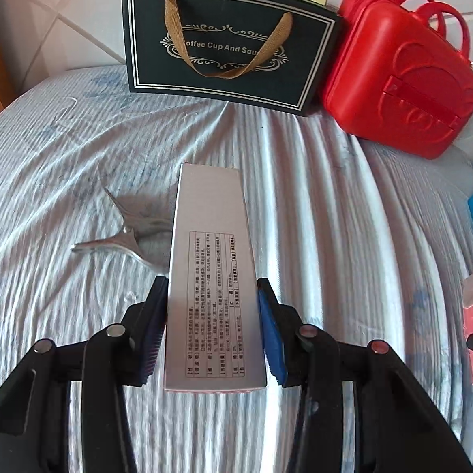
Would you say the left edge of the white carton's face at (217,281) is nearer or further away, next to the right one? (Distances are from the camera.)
Nearer.

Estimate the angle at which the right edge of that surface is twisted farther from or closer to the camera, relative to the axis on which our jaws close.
Farther by 5 degrees.

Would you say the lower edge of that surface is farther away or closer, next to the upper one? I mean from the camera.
Closer.

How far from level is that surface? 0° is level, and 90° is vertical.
11 degrees.

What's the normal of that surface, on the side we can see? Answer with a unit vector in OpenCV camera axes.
[0.18, -0.59, -0.78]

